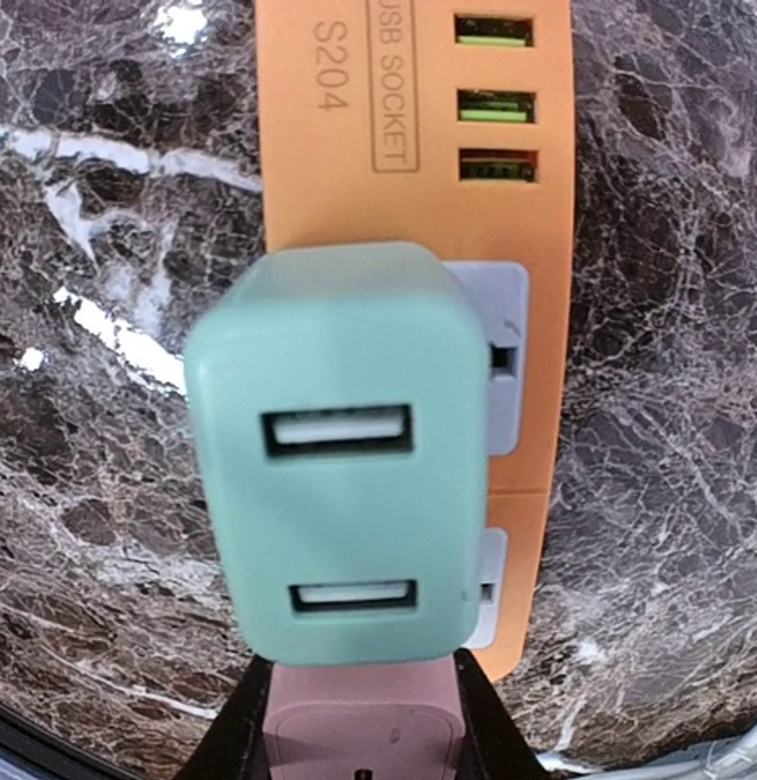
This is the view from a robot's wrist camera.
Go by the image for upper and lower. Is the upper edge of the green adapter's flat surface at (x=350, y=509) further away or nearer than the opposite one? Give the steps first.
Normal (right, down, forward): [0.03, 0.34, -0.94]
Result: nearer

